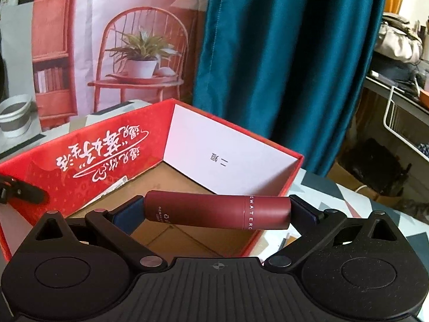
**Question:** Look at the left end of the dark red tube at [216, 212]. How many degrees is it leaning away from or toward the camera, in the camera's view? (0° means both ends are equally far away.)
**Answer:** Away from the camera by 3 degrees

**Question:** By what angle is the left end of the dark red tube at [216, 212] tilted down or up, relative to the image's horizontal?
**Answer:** Up by 4 degrees

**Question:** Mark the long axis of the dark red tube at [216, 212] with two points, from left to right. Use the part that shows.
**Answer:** [143, 205] and [290, 214]

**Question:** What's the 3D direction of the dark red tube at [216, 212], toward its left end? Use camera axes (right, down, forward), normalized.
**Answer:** x=-1.00, y=-0.05, z=0.07

